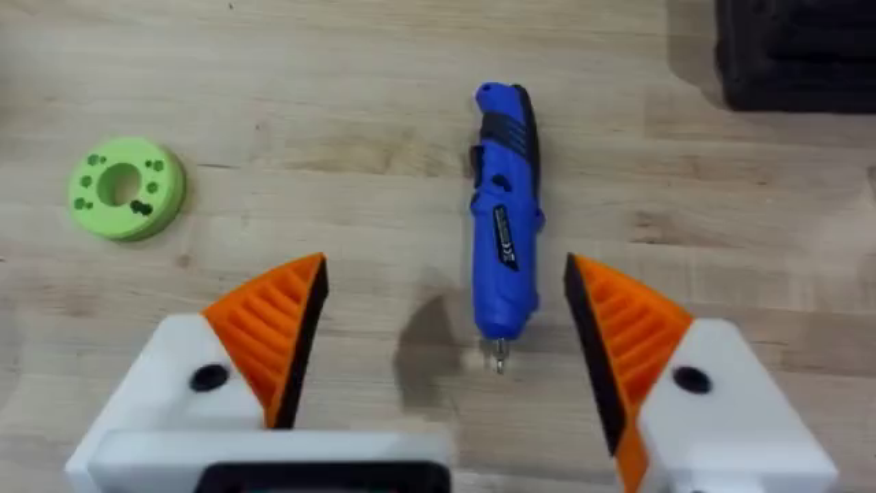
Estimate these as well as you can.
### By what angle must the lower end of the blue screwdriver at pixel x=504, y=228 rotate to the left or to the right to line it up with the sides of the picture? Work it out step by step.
Ends: lower x=498, y=373; upper x=510, y=82
Result: Turn it right by 2°

